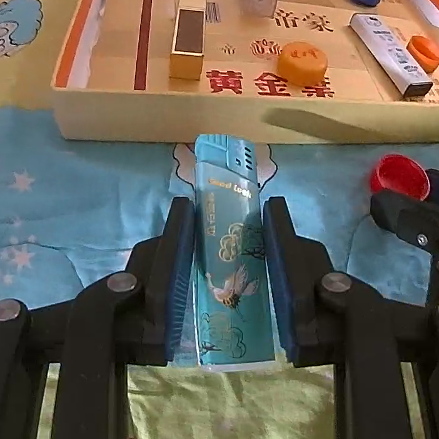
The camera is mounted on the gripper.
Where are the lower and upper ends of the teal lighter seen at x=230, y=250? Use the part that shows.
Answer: x=234, y=365 and x=226, y=133
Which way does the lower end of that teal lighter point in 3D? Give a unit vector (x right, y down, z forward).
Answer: x=0.02, y=0.92, z=-0.39
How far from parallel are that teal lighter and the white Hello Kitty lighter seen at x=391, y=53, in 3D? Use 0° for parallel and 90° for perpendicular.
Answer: 13 deg
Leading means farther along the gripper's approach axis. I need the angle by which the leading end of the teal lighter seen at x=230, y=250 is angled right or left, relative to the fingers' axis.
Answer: 2 deg left
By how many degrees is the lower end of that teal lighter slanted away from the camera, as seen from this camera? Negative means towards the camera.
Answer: -20
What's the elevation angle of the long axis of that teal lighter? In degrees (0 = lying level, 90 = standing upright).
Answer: 6 deg
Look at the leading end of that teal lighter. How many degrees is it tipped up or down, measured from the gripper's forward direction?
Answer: 35 deg up
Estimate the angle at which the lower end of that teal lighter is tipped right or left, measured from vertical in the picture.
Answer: 2 deg right
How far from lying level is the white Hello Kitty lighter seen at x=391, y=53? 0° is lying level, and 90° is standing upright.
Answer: 3 deg
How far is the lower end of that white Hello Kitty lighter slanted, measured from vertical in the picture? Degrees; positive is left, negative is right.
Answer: -37
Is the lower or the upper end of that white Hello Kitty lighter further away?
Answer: the upper end
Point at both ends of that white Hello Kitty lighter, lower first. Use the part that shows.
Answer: x=423, y=97 and x=358, y=10
